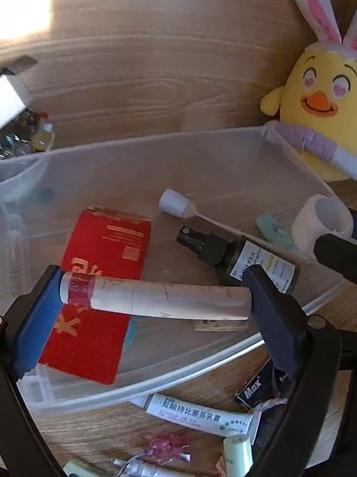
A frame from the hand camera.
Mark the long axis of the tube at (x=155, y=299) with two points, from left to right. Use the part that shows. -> (x=60, y=284) and (x=251, y=305)
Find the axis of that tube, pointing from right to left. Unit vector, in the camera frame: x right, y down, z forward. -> [-0.99, -0.10, -0.04]
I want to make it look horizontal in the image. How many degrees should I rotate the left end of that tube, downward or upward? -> Turn it downward by 6 degrees
